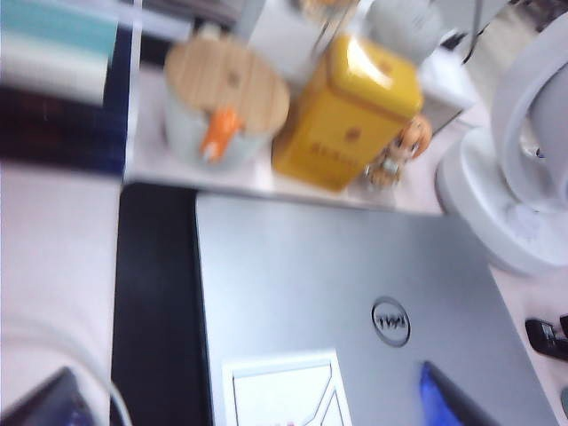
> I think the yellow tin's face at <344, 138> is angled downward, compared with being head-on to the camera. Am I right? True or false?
true
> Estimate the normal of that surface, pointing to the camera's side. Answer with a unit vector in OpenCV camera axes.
(-0.03, 0.81, -0.59)
